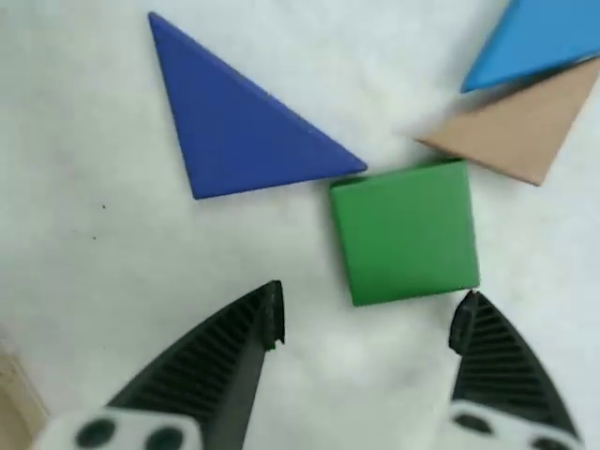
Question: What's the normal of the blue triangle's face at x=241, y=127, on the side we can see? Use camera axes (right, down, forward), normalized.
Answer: (-0.14, 0.29, -0.95)

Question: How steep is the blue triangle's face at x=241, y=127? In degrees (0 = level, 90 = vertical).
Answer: 1 degree

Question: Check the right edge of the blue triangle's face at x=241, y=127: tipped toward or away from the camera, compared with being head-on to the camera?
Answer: toward the camera

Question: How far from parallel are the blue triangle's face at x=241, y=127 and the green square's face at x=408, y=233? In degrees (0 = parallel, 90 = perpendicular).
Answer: 1 degree

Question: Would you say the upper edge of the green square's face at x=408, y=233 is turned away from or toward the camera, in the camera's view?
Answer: toward the camera

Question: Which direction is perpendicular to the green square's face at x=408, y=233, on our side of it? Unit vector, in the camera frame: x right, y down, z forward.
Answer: (-0.13, 0.29, -0.95)

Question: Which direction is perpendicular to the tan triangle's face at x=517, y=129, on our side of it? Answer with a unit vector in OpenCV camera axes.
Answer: (-0.14, 0.30, -0.94)

